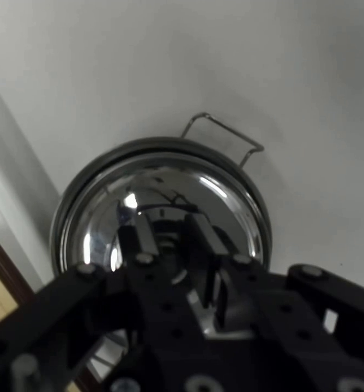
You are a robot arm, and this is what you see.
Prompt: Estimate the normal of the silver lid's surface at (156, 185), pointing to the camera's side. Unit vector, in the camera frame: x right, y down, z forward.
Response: x=0.16, y=0.13, z=-0.98

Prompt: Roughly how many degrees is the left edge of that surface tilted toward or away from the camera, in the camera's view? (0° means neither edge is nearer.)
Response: 6° toward

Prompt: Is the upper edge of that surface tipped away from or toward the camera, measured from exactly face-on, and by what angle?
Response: 6° toward

